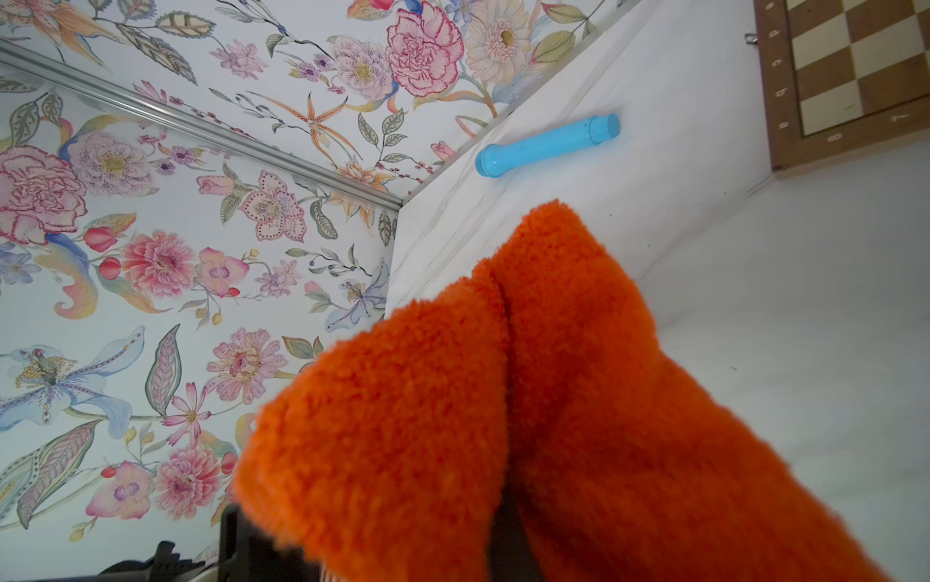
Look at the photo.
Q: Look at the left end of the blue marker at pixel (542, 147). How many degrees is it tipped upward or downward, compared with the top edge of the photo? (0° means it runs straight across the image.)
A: downward by 17 degrees
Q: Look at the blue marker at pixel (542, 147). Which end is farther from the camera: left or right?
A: the left end
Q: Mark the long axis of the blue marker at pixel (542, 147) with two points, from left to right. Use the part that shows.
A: (475, 167) and (619, 124)
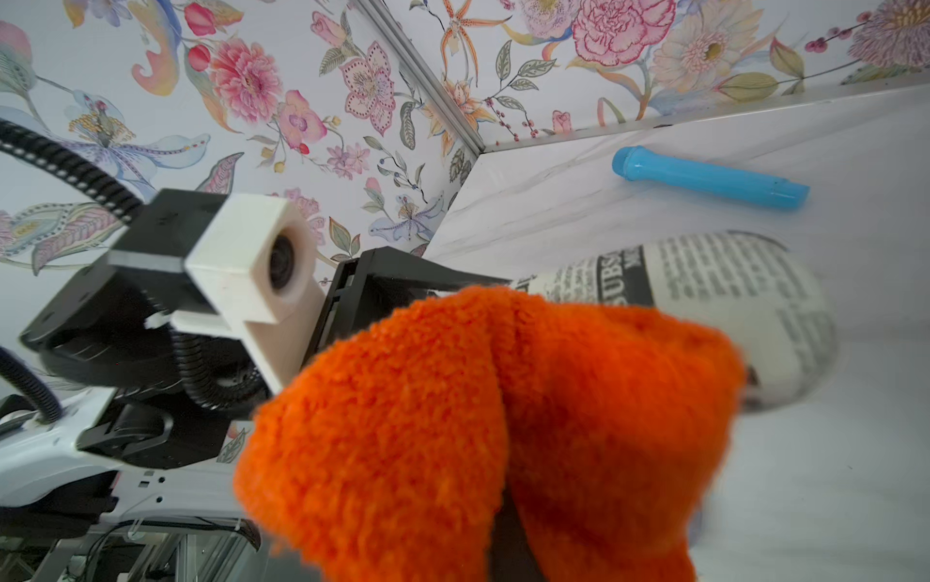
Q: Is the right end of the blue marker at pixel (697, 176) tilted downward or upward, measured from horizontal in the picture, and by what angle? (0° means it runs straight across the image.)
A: downward by 12 degrees
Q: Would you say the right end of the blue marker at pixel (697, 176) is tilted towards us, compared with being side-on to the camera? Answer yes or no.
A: yes
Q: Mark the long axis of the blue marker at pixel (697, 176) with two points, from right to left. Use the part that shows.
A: (805, 199) and (613, 158)
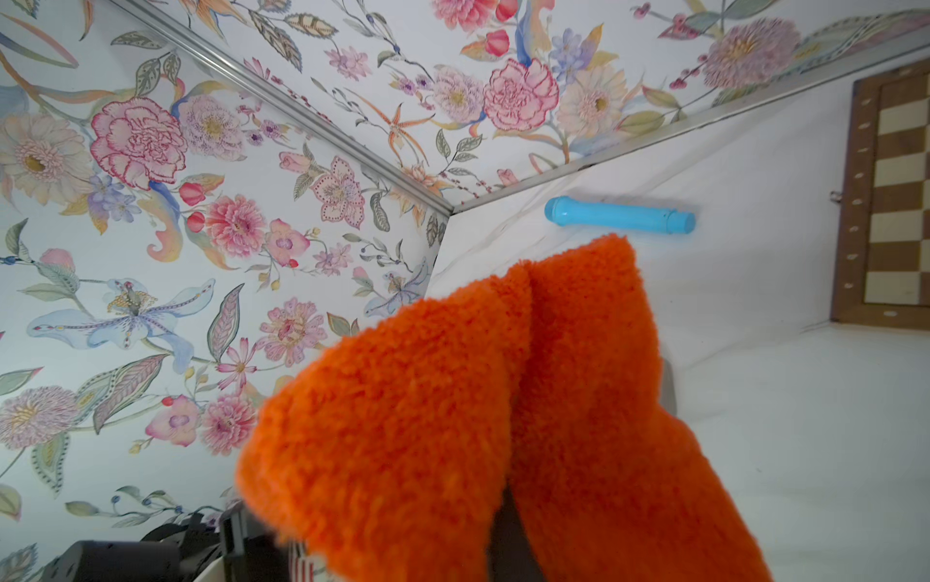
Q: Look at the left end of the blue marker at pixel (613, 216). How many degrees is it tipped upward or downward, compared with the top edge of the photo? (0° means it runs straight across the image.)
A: upward by 6 degrees
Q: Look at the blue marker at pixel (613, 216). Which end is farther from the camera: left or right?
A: the left end
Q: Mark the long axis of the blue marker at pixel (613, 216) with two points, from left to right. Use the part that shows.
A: (545, 208) and (695, 225)
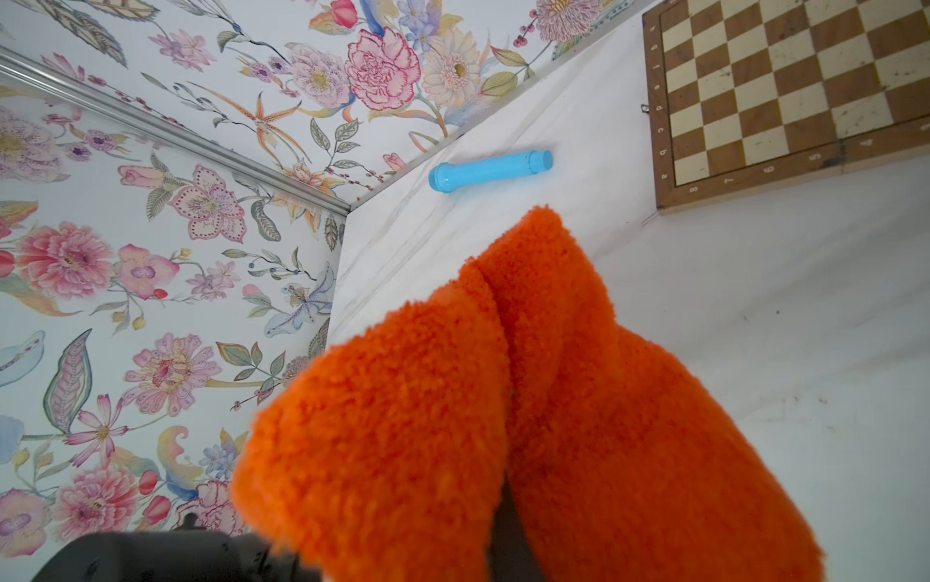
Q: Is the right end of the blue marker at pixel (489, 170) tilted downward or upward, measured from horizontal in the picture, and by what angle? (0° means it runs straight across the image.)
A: upward by 10 degrees
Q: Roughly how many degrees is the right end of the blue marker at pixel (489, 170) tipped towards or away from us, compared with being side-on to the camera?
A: towards us by 38 degrees
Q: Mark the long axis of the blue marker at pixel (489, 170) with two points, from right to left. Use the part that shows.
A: (552, 159) and (428, 181)
